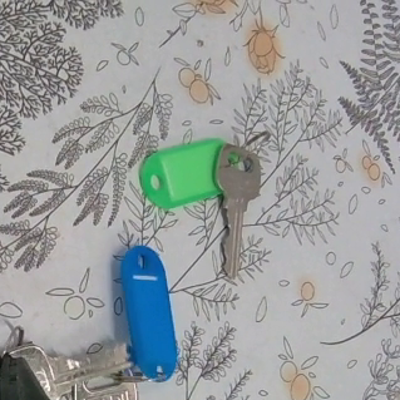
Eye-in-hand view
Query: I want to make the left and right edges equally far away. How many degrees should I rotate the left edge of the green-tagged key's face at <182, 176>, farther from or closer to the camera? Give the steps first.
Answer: Normal (right, down, forward): x=0.66, y=-0.20, z=-0.72
Result: turn it 41 deg farther from the camera
